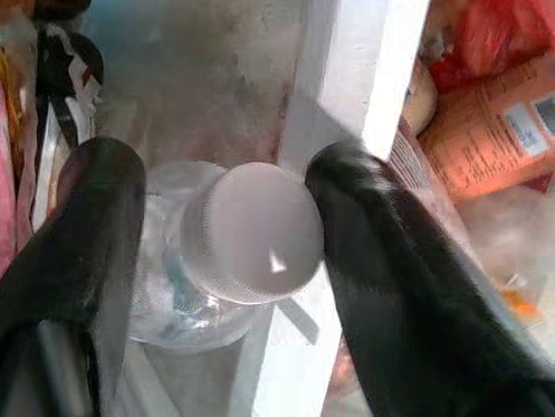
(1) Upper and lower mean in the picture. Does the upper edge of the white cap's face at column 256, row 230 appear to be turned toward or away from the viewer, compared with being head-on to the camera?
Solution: away
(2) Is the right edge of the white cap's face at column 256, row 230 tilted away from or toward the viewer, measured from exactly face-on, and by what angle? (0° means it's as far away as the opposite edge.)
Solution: 11° away
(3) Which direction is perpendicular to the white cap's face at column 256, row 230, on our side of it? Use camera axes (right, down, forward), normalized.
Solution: (0.23, -0.22, -0.95)
